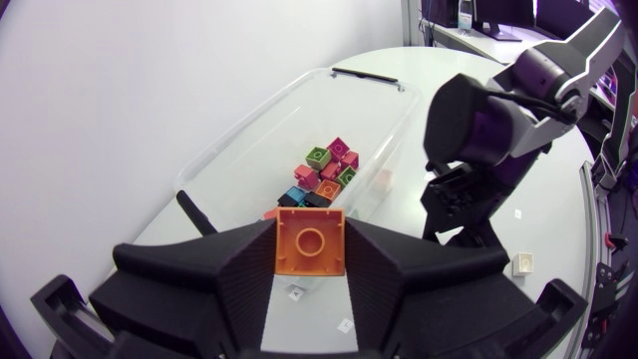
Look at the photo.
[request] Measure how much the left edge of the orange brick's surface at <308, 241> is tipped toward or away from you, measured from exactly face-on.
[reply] 3 degrees away from me
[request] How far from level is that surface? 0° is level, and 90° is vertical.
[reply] 28 degrees
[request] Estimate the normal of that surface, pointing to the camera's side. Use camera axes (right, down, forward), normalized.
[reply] (-0.01, -0.23, -0.97)
